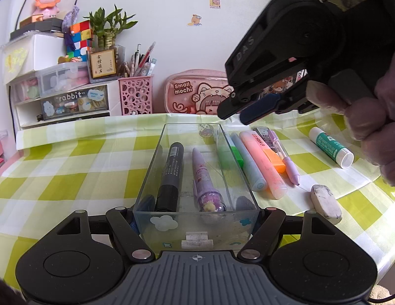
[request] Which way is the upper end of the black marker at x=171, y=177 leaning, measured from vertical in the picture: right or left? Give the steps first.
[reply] Ends: upper x=177, y=142; lower x=165, y=213
Result: right
